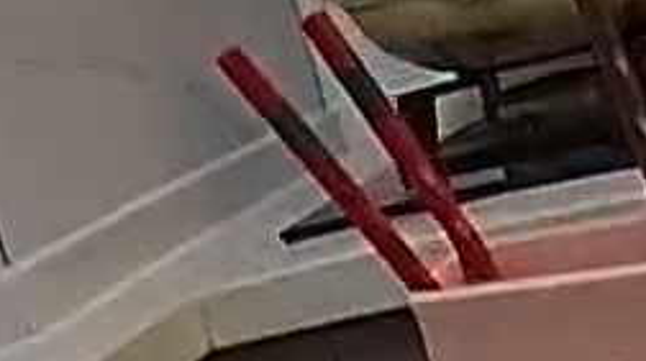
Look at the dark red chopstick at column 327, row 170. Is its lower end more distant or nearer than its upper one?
more distant

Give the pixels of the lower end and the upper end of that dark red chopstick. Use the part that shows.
column 429, row 293 and column 223, row 49

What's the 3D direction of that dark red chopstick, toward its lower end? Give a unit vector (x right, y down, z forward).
x=0.63, y=0.76, z=0.15

